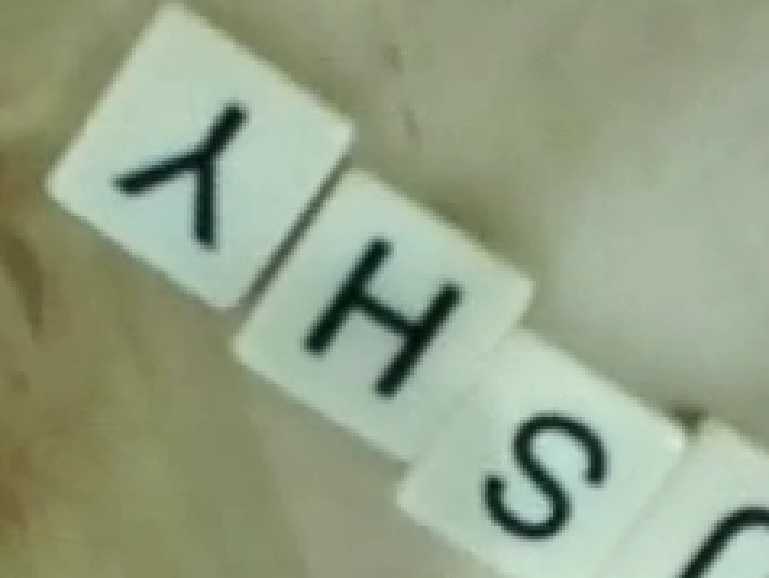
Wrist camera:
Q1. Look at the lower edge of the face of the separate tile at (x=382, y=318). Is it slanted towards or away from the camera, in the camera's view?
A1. Away.

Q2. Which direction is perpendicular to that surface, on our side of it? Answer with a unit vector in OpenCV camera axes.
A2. x=0.06, y=0.22, z=-0.97

